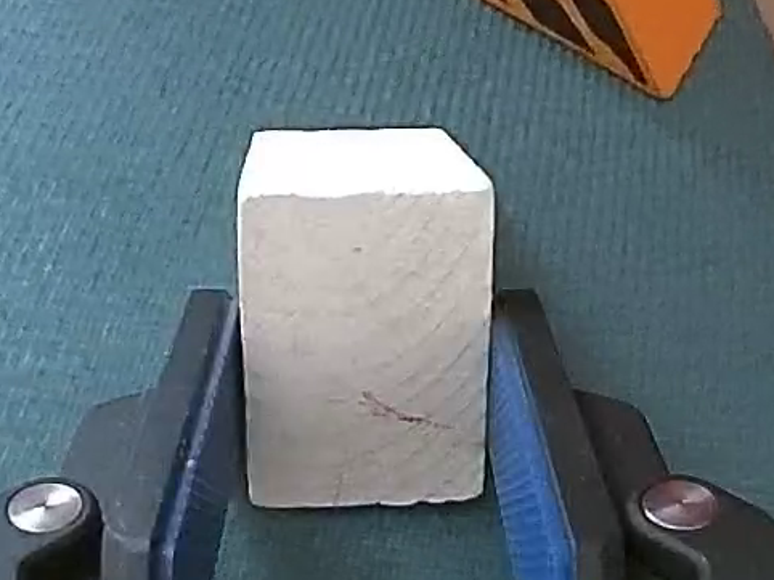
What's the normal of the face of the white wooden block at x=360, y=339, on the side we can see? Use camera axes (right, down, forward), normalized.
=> x=0.08, y=0.31, z=-0.95
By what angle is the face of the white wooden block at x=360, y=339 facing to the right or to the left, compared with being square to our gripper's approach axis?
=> Right by 3 degrees
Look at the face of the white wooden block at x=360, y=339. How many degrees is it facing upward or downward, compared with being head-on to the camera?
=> Down by 21 degrees
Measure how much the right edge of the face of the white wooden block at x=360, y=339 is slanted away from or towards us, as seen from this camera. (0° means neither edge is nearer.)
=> Away by 3 degrees
